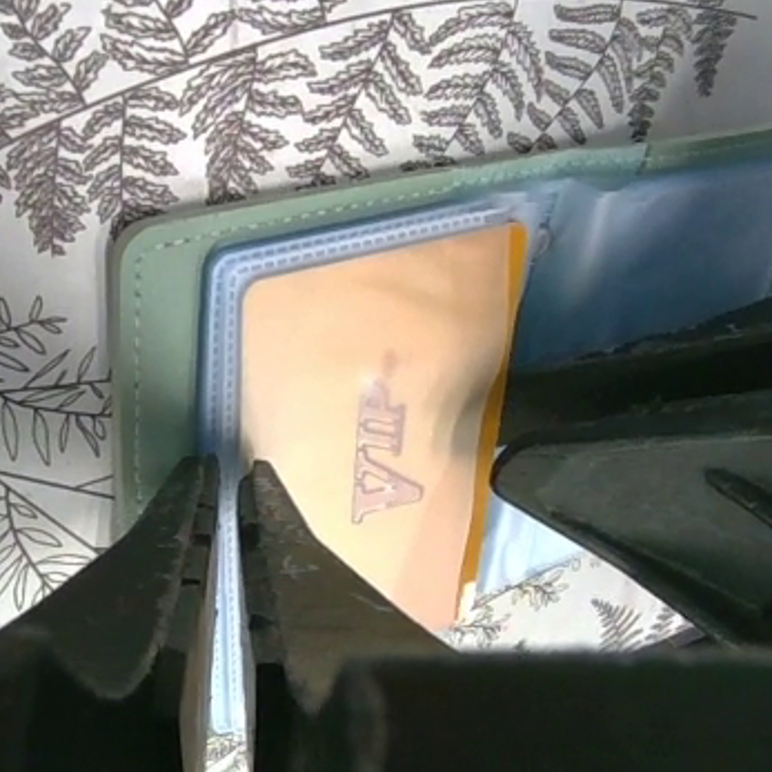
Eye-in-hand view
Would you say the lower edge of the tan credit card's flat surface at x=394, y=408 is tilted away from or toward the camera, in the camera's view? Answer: away
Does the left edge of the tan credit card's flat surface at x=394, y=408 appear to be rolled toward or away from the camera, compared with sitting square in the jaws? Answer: toward
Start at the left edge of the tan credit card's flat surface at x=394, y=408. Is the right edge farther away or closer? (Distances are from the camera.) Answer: farther away
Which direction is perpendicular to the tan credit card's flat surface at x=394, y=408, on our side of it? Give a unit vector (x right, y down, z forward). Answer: [0.62, 0.43, -0.65]
